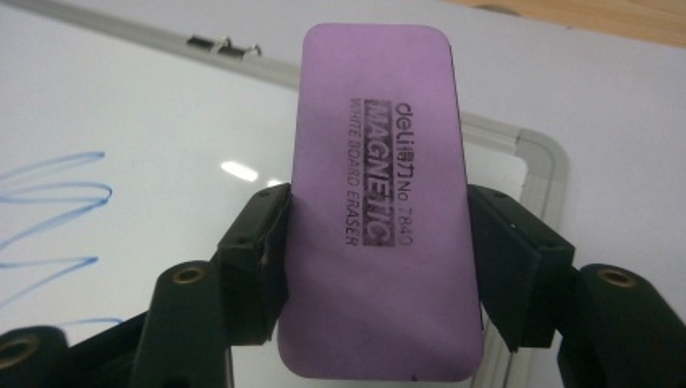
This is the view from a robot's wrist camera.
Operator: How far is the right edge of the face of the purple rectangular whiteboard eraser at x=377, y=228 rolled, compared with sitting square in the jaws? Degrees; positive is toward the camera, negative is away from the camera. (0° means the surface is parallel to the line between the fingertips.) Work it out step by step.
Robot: Normal (right, down, forward): x=-0.04, y=-0.29, z=-0.96
Line between the fingertips: x=1.00, y=0.01, z=0.01
Result: 3
